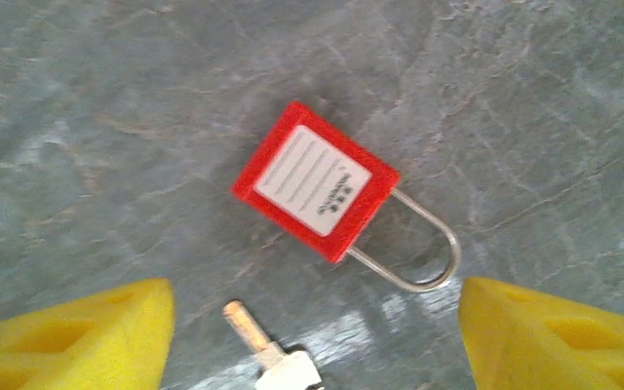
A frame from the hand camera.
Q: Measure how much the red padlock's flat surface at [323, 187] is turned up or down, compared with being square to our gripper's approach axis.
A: up by 22°
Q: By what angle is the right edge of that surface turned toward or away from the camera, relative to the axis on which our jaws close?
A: 0°
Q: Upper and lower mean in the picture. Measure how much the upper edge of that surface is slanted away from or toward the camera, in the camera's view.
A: toward the camera by 9°
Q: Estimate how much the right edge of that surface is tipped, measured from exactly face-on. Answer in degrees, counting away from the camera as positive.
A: 1
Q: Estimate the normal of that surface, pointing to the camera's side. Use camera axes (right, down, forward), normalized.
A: (0.00, 0.18, -0.98)
